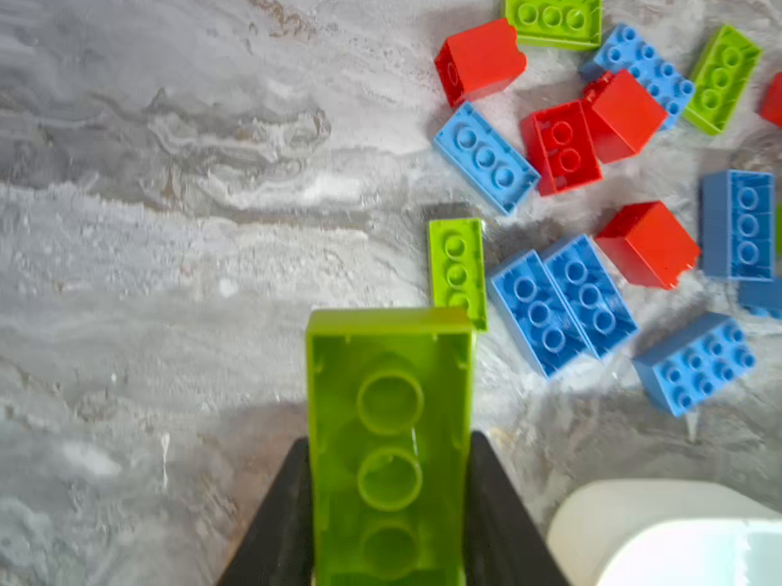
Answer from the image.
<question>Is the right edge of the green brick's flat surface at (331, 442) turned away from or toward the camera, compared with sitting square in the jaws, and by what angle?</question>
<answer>0 degrees</answer>
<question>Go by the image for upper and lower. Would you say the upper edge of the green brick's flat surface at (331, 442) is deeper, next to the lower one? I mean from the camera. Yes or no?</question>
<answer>no</answer>
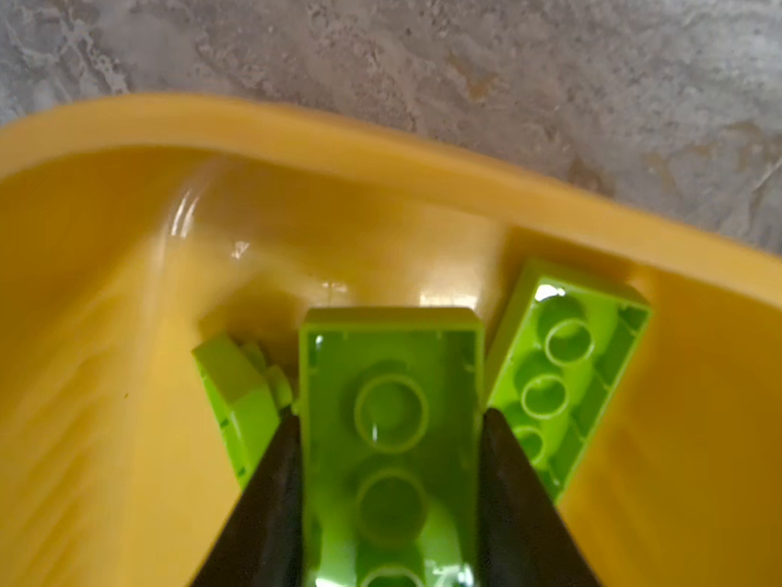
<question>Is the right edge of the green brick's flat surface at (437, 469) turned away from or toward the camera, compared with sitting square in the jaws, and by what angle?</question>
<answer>away from the camera by 2 degrees</answer>
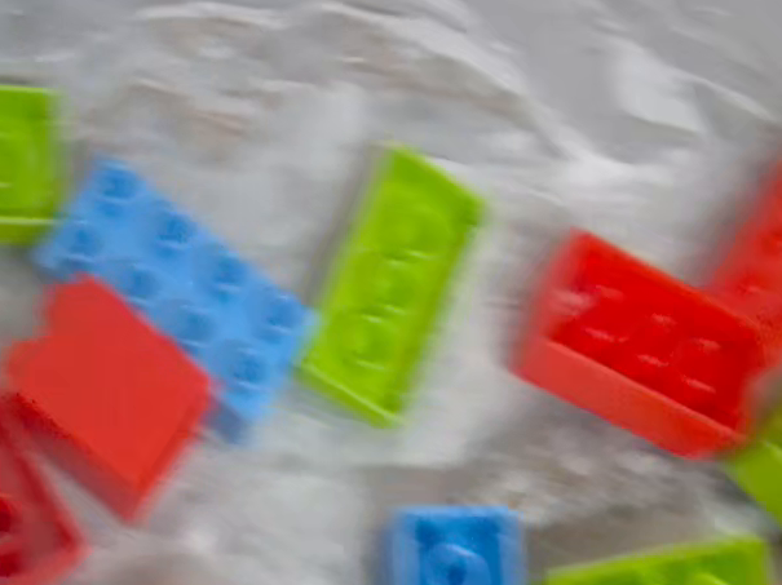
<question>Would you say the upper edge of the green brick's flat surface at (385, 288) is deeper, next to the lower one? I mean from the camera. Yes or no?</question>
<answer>yes</answer>
